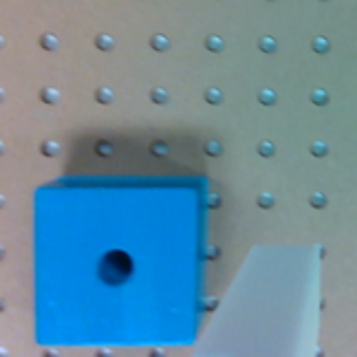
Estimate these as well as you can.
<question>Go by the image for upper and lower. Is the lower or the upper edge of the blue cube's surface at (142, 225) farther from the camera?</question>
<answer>The lower edge</answer>
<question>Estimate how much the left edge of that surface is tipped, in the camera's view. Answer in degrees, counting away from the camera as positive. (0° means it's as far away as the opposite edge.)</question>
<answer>14</answer>
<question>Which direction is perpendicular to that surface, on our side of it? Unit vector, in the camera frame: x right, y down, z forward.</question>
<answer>(-0.19, 0.19, -0.96)</answer>
